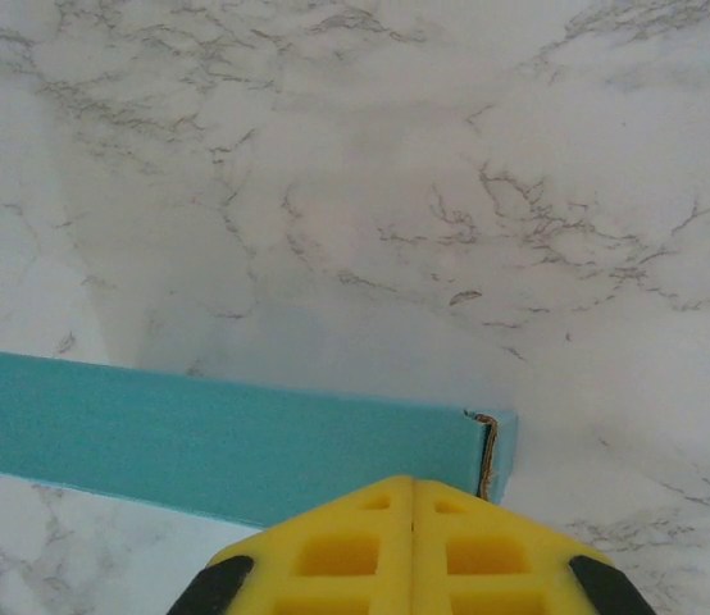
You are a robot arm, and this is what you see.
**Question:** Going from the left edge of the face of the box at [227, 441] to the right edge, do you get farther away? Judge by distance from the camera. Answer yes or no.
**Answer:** No

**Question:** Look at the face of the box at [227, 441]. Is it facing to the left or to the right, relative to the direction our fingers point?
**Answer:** Left

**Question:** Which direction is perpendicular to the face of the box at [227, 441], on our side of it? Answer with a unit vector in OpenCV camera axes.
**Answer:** (-0.35, -0.27, -0.90)

